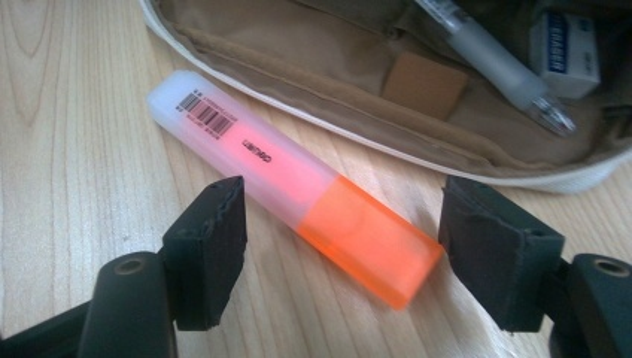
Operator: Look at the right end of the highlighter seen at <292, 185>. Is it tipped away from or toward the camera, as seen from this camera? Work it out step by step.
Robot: Ends: right <422, 282>; left <157, 84>
Axis, left to right (right, down, forward): [0.78, 0.56, -0.27]
Result: Toward
